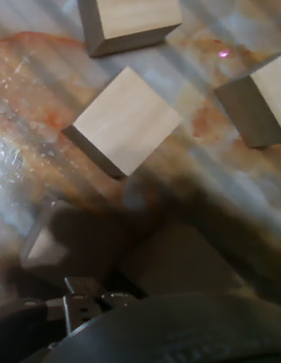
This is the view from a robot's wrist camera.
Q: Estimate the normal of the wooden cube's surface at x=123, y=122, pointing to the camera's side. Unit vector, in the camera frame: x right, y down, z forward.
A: [0.30, 0.02, -0.95]
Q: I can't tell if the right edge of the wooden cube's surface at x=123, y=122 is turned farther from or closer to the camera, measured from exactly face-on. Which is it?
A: Farther from the camera.
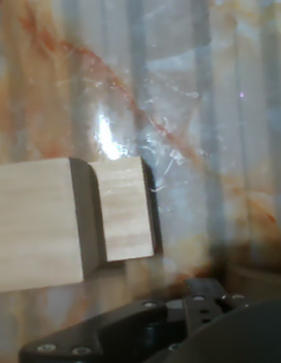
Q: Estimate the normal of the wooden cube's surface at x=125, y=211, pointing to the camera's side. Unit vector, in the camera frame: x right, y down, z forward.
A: [-0.07, -0.02, -1.00]
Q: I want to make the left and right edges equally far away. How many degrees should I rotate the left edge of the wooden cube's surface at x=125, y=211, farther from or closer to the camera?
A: Turn it 6 deg closer to the camera.
